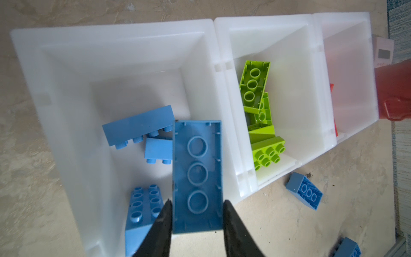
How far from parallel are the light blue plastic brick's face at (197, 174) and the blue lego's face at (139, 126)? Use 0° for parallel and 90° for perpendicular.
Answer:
14°
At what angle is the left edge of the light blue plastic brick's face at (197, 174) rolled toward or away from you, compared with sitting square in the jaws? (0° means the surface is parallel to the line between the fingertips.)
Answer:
toward by 7°
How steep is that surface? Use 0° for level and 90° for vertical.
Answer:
14°
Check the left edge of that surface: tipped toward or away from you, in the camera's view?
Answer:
toward
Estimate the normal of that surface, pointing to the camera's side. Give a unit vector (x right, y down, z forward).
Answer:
(0.19, -0.06, -0.98)
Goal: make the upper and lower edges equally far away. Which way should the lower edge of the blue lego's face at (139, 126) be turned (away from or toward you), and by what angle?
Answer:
turn it toward me by 4°
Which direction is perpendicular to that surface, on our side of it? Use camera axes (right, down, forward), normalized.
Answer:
(0.39, 0.08, -0.92)
